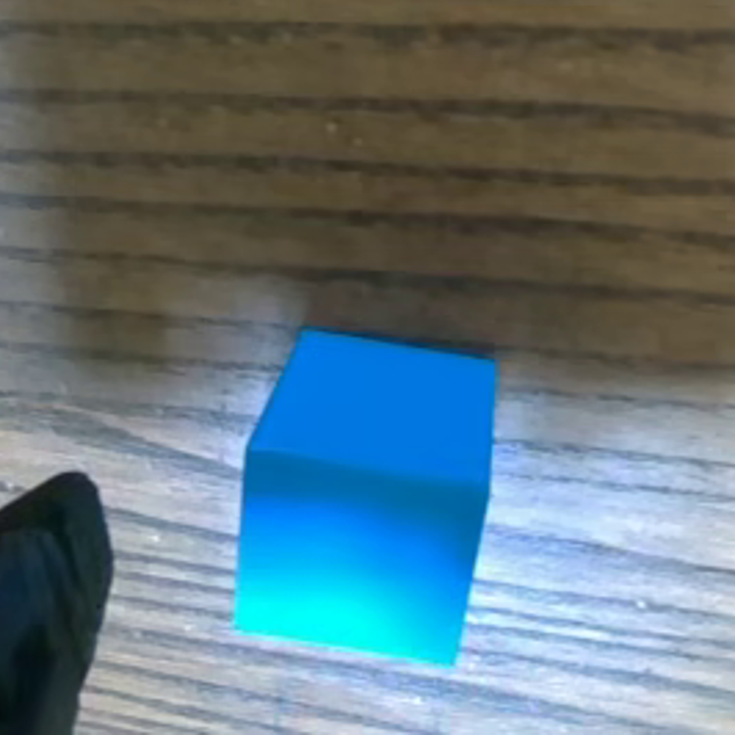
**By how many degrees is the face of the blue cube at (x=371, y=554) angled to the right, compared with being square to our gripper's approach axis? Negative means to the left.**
-3

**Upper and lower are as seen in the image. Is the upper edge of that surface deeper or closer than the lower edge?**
closer

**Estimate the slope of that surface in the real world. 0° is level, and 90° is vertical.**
5°

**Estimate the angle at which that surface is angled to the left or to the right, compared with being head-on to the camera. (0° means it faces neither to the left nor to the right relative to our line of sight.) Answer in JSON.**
{"direction": "left", "degrees": 10}

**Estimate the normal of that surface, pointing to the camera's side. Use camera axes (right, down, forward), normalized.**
x=-0.15, y=0.36, z=-0.92

